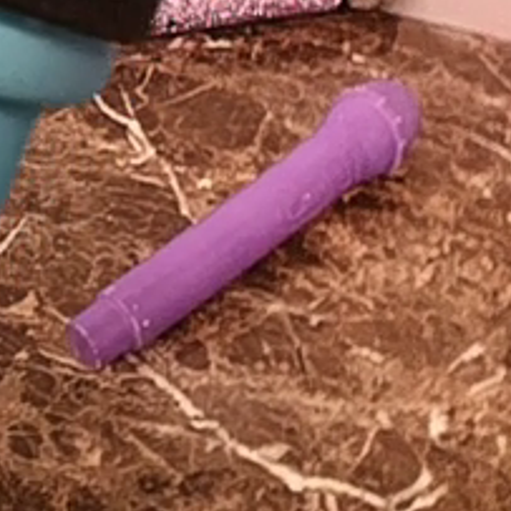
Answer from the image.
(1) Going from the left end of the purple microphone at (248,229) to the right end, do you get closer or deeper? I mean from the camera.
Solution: deeper
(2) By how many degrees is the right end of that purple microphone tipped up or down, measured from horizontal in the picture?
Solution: up by 37°
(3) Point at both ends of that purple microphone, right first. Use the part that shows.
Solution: (414,95) and (74,353)
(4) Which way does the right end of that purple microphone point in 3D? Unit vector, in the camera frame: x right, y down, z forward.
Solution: (0.69, -0.51, 0.51)
